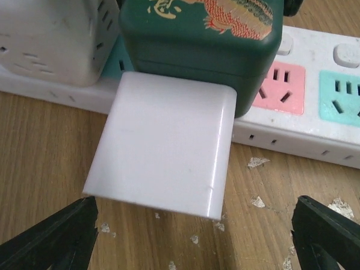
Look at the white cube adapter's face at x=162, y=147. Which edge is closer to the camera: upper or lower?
The lower edge.
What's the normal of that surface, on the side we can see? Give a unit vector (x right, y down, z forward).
(-0.06, -0.36, -0.93)
